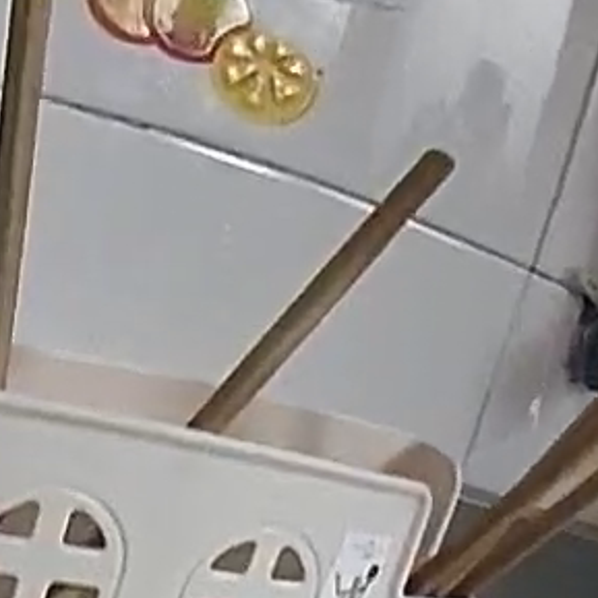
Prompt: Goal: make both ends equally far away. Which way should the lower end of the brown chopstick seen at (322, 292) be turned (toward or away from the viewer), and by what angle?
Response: Turn it 4 degrees away from the viewer

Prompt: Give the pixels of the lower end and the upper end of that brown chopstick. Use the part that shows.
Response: (198, 435) and (446, 153)

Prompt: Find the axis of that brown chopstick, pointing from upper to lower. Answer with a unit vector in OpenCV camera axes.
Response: x=-0.64, y=0.76, z=-0.06

